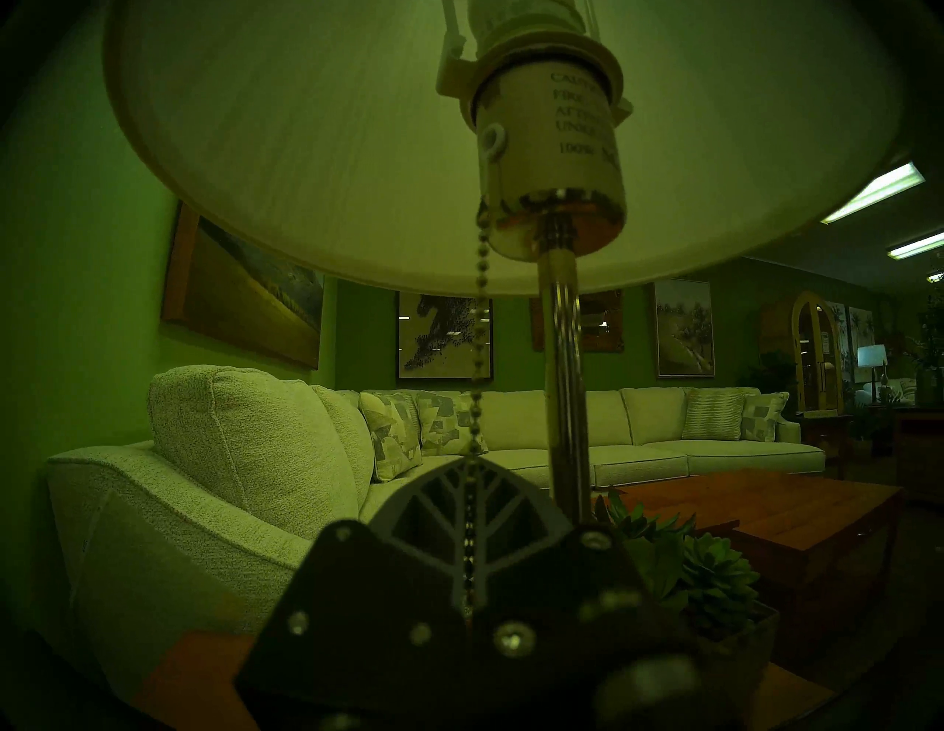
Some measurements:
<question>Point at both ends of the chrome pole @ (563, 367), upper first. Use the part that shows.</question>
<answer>(552, 213) and (572, 524)</answer>
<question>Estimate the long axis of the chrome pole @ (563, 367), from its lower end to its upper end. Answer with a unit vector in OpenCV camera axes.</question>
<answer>x=-0.04, y=-1.00, z=0.09</answer>
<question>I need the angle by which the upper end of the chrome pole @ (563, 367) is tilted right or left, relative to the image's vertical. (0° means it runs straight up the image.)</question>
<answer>4 deg left.</answer>
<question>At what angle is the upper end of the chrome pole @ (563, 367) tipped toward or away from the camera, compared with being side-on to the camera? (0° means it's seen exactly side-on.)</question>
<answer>5 deg away from the camera.</answer>
